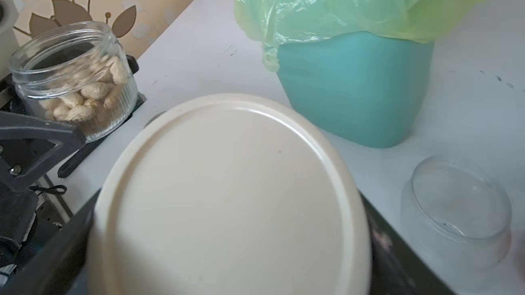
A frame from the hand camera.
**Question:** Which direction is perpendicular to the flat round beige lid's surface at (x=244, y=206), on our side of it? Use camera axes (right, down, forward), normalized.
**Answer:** (-0.04, -0.43, -0.90)

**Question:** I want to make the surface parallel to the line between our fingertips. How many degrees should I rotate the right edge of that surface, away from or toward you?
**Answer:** Turn it away from me by 9 degrees

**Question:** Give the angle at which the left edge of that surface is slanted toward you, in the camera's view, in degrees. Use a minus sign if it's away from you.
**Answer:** -5

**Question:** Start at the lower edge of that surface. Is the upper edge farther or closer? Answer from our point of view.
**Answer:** Farther

